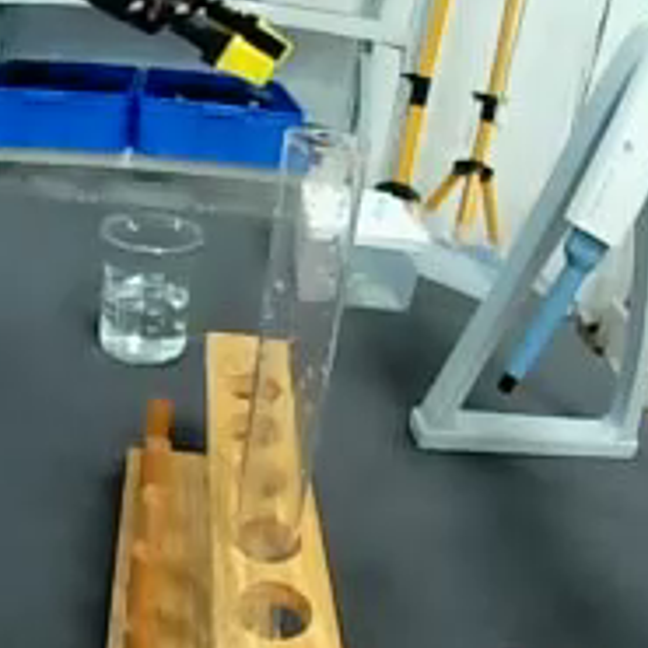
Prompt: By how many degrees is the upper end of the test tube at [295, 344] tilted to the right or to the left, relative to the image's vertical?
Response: 10 degrees to the right

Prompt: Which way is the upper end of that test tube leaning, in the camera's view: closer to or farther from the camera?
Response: Closer to the camera

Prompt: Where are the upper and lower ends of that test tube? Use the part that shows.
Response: [330, 128] and [257, 559]

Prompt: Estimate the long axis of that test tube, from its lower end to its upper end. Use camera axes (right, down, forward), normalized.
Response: x=0.17, y=-0.89, z=-0.42

